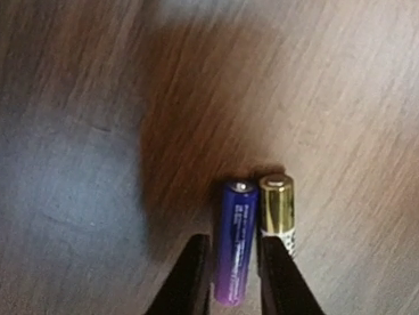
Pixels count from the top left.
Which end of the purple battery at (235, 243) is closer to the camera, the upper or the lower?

upper

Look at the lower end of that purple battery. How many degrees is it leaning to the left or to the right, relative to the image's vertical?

8° left

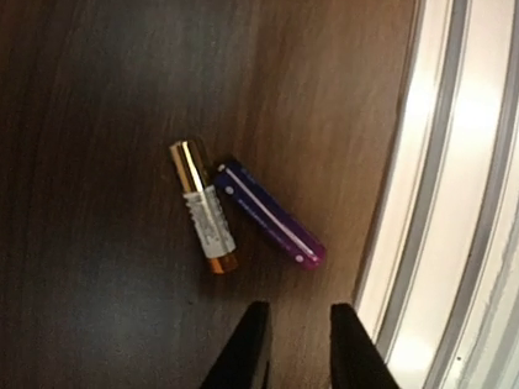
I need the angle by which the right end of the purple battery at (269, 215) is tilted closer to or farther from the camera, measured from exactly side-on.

13° farther

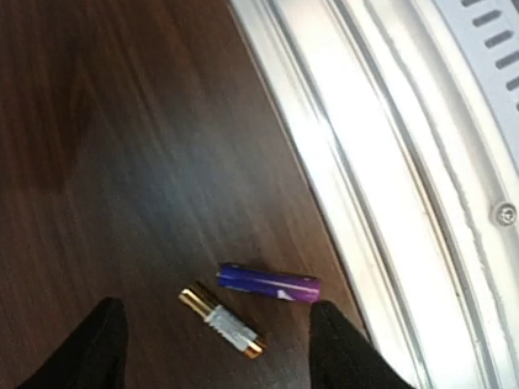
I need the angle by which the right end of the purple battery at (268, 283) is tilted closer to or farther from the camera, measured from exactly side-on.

2° closer

